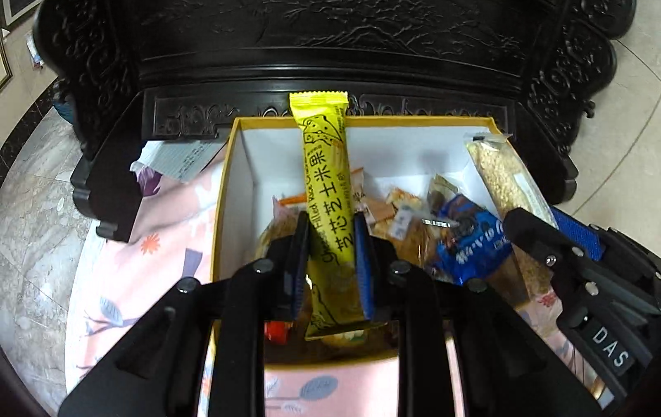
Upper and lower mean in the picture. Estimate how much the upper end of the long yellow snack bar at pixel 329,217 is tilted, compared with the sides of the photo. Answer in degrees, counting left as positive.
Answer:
4
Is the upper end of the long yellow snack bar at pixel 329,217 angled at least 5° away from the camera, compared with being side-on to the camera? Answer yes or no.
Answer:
Yes
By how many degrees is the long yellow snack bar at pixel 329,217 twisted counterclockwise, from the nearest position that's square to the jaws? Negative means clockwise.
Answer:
5
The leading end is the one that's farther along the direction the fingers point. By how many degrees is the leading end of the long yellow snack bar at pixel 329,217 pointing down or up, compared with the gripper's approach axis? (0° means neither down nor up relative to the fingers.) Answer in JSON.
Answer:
{"direction": "up", "degrees": 50}
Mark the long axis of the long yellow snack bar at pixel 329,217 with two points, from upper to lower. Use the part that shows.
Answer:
321,90 and 338,342
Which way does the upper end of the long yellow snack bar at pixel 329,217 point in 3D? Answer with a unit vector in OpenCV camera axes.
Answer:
(-0.07, -0.98, 0.21)
